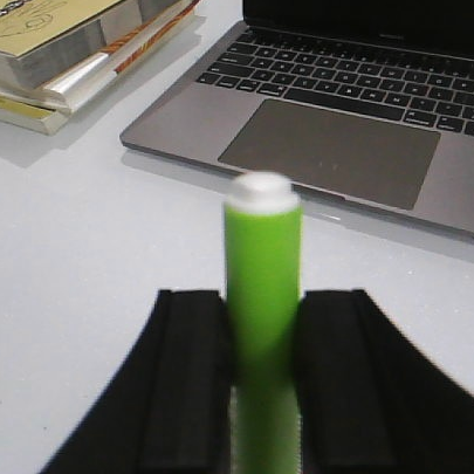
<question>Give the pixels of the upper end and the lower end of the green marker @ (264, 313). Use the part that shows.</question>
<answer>(261, 172) and (266, 473)</answer>
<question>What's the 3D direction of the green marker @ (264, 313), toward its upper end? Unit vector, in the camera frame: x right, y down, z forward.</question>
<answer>(-0.03, -0.90, -0.43)</answer>
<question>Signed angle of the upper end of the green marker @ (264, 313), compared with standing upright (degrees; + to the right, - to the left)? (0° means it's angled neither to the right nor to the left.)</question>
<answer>5</answer>
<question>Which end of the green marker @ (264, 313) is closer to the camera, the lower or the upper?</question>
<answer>The upper end</answer>
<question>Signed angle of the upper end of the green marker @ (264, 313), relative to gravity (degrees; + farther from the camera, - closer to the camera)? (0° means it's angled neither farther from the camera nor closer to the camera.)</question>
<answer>23</answer>
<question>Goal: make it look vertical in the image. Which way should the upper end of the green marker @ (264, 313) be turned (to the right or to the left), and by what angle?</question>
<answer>Turn it to the right by 1°</answer>
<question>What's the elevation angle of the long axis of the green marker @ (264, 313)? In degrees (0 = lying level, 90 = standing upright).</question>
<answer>67°</answer>
